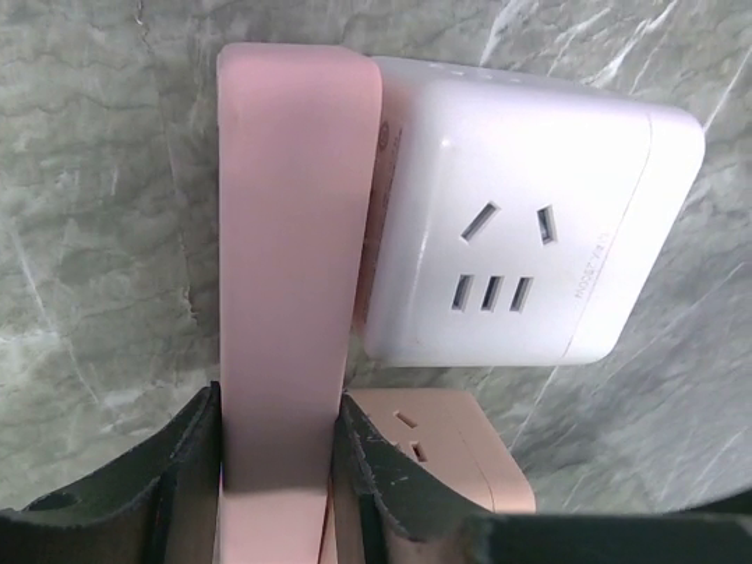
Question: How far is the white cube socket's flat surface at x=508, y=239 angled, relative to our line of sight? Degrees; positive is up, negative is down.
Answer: -22

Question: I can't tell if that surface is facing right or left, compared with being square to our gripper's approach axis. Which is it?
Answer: Right.

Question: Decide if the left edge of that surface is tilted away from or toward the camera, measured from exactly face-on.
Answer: Toward.

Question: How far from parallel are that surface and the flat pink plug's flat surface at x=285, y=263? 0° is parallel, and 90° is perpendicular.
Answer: 3 degrees.

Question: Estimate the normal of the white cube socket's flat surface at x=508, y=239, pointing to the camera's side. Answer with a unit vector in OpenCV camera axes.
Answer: [0.28, 0.40, -0.88]

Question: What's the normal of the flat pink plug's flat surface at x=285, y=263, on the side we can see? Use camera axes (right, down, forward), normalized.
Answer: [0.22, 0.39, -0.90]

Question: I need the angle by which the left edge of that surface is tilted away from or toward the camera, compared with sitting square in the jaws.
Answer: 7 degrees toward.

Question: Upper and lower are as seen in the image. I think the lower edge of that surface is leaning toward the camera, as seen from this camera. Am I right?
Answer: No.

